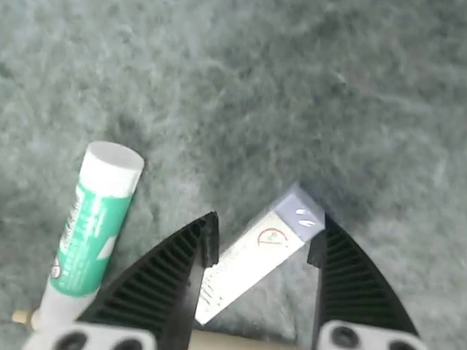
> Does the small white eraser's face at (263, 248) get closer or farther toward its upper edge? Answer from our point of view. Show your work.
Normal (right, down, forward): x=-0.23, y=0.24, z=-0.94
Result: closer
